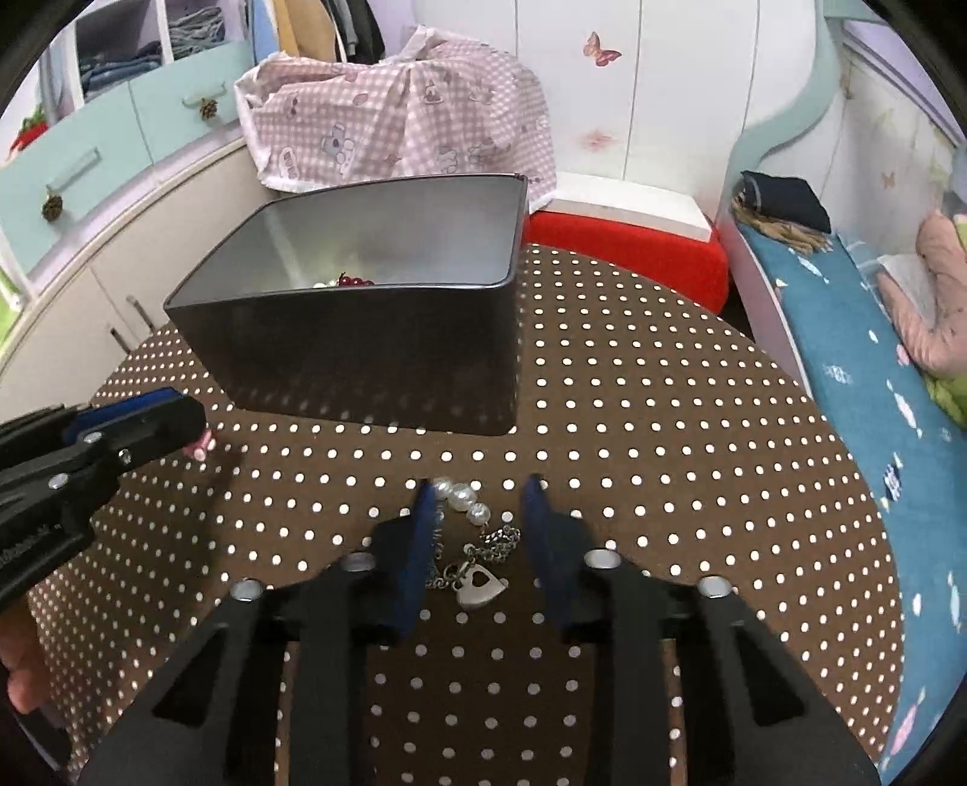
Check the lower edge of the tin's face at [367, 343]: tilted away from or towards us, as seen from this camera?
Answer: Away
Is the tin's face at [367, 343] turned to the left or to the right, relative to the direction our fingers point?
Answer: Left
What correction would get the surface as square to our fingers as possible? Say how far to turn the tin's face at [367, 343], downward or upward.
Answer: Turn it up by 39 degrees
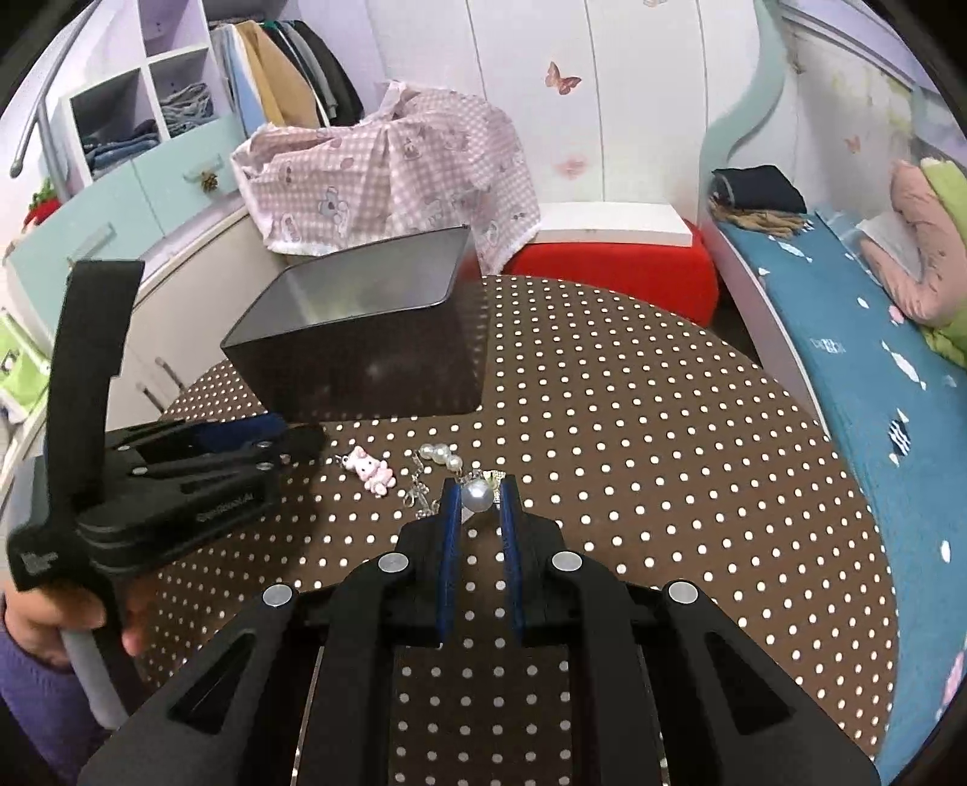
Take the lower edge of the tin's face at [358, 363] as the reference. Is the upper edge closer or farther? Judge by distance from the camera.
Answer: Closer
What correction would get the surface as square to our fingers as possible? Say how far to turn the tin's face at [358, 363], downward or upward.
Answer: Turn it up by 34 degrees
